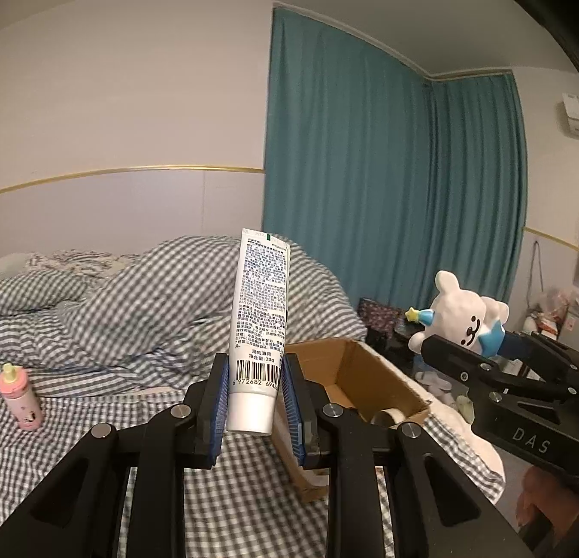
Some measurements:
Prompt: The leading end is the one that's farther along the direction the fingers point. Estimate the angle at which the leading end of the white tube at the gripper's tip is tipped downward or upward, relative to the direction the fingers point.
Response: 44° up

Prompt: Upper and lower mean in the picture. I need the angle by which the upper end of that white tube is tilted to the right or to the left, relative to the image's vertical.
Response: 6° right

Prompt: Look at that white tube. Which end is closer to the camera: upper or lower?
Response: lower

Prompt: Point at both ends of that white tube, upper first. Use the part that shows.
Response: (269,230) and (248,433)

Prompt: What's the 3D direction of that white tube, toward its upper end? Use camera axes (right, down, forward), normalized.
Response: (0.03, -0.82, 0.57)

